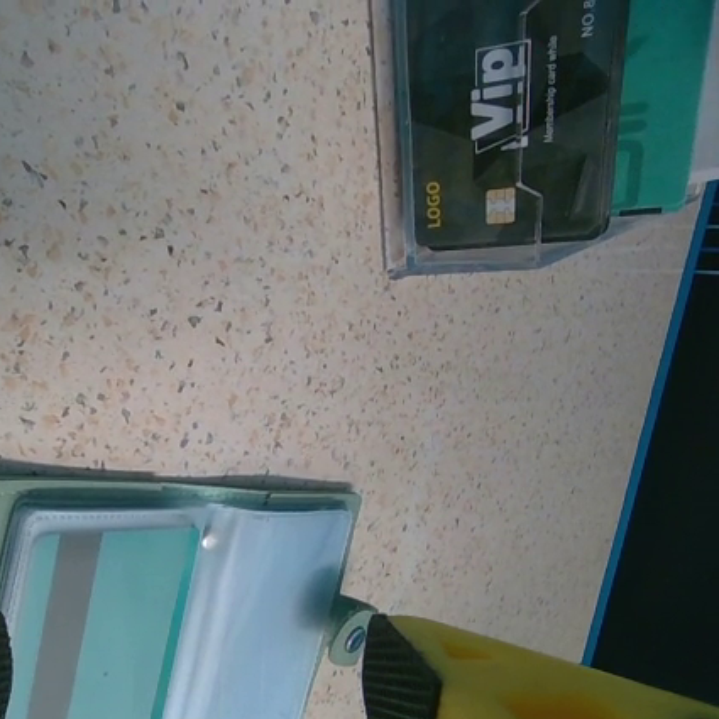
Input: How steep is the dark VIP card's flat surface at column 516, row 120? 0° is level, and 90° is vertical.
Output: 66 degrees
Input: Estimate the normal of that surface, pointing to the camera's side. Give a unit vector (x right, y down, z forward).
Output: (-0.19, 0.25, -0.95)
